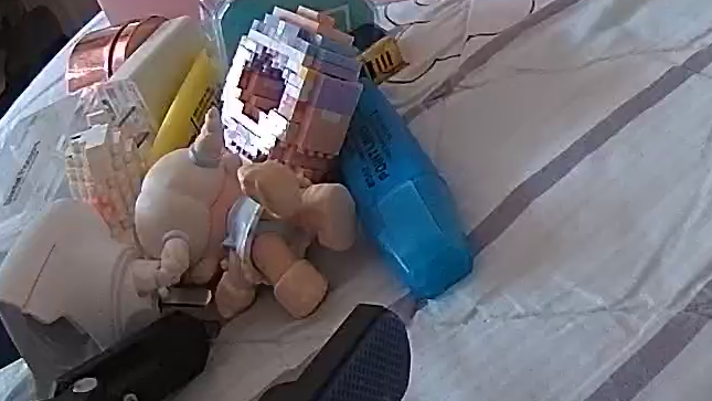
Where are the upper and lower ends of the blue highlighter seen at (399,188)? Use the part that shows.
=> (355,84) and (447,290)
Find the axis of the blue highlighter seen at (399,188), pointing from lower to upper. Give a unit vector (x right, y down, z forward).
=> x=-0.21, y=-0.58, z=0.79
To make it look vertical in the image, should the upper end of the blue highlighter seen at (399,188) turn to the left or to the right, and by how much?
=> turn it to the right by 24 degrees
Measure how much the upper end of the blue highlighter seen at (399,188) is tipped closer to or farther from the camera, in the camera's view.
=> farther from the camera by 53 degrees
